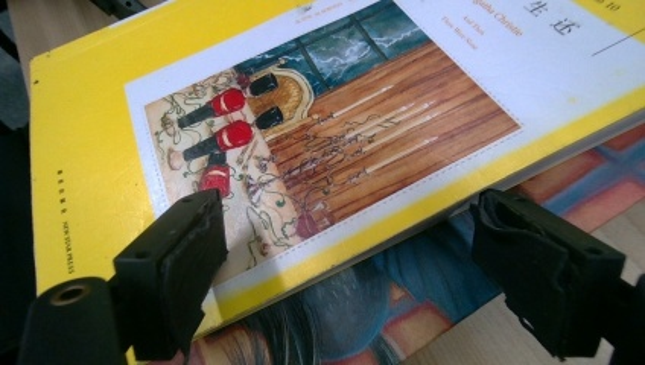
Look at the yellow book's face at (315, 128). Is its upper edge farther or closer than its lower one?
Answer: farther
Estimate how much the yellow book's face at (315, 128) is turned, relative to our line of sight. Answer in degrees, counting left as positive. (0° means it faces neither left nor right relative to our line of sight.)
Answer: 8
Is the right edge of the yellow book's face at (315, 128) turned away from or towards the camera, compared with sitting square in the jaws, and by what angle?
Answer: 7° towards the camera
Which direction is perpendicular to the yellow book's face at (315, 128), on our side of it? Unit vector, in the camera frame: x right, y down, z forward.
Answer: (-0.10, -0.43, -0.90)
